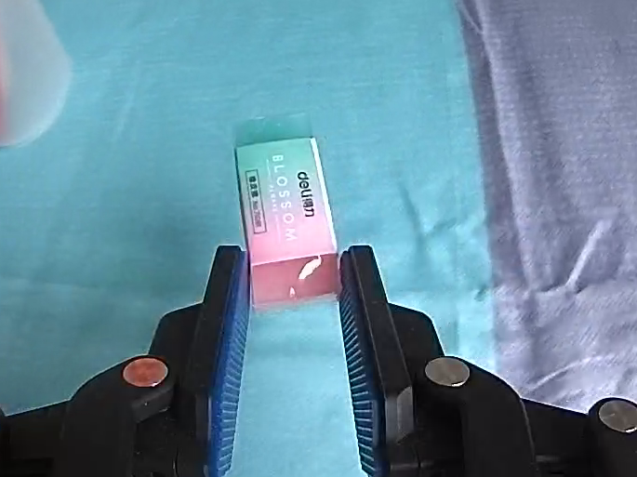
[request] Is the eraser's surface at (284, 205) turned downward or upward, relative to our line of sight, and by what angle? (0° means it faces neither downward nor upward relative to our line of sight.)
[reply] Up by 31°
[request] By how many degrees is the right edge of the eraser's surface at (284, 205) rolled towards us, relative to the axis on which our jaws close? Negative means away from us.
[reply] 0
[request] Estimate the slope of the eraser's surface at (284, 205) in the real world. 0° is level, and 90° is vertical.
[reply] 10°
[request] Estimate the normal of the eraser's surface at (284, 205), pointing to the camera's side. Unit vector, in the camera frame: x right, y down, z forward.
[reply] [0.04, -0.46, -0.89]
